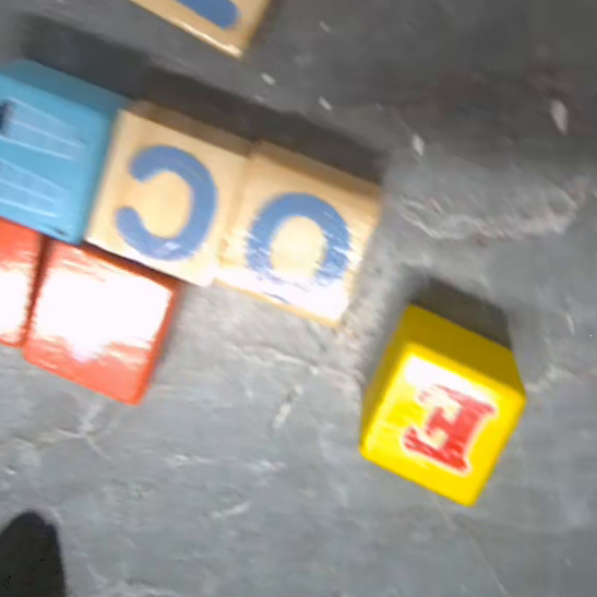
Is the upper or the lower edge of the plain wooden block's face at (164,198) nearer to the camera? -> upper
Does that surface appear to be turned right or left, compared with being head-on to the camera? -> left
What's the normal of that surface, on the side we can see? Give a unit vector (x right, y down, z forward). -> (-0.11, 0.41, -0.91)
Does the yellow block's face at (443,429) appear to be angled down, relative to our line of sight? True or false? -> true
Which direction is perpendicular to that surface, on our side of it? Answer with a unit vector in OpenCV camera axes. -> (-0.12, 0.41, -0.91)
